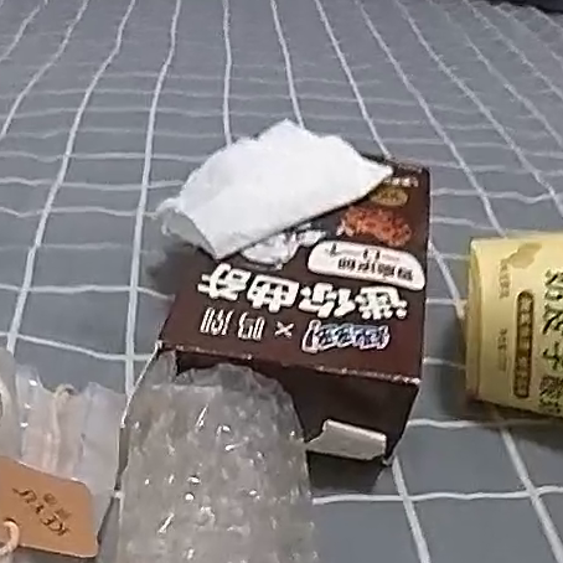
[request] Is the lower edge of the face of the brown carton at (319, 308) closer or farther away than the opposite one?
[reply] closer
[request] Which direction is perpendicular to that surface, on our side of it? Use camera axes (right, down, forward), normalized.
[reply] (0.03, -0.77, -0.64)
